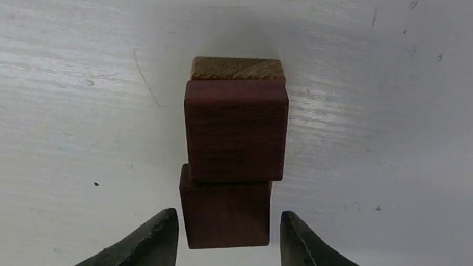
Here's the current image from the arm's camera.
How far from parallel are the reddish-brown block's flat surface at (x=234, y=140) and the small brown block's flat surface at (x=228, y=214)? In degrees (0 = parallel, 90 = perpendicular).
1 degree
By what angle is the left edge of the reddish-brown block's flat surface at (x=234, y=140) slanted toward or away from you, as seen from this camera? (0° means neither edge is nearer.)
0 degrees
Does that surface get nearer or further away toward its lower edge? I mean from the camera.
Further away
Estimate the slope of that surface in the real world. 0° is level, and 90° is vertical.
2 degrees
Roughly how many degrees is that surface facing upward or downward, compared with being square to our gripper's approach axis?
15 degrees up
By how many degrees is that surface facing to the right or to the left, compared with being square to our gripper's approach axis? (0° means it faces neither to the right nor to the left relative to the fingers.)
2 degrees right
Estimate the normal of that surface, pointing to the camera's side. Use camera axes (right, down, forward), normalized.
x=0.01, y=0.50, z=-0.87
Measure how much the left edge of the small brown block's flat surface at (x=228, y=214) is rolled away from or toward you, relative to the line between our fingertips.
1 degree toward
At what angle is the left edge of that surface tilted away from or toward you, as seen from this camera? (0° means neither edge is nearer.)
2 degrees away
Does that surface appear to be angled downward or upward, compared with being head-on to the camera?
Down
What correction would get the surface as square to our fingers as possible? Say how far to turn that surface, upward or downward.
Turn it 14 degrees down
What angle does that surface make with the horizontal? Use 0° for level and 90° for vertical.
2 degrees
